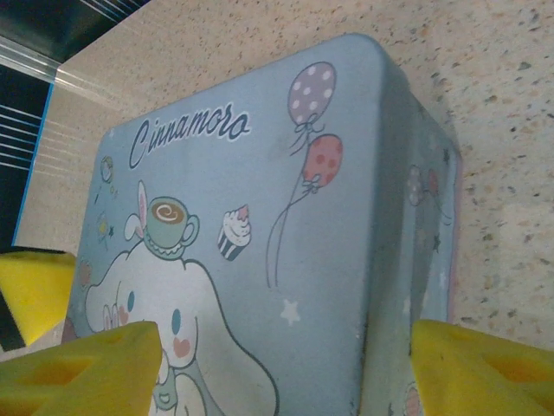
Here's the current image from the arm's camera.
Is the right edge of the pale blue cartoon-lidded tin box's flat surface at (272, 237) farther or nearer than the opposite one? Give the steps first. Normal (right, down, forward): [-0.64, -0.19, -0.74]
Result: Nearer
